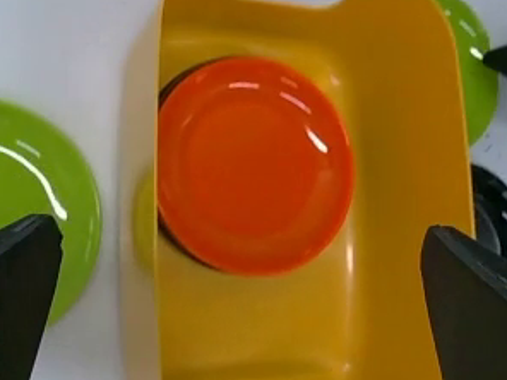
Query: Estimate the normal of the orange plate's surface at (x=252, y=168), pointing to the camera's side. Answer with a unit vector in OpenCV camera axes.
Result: (0.46, -0.09, -0.88)
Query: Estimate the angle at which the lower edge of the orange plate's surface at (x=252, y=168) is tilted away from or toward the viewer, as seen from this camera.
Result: toward the viewer by 7 degrees
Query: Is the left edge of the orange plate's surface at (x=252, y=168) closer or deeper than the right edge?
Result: closer
